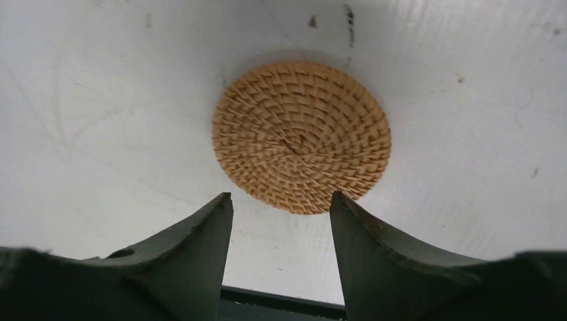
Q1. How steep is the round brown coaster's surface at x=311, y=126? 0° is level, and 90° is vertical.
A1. 1 deg

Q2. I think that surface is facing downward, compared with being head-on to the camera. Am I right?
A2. yep

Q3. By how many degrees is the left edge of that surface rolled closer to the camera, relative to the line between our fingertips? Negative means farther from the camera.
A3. -8

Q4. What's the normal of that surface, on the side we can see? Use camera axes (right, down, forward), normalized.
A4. [-0.15, 0.57, -0.81]

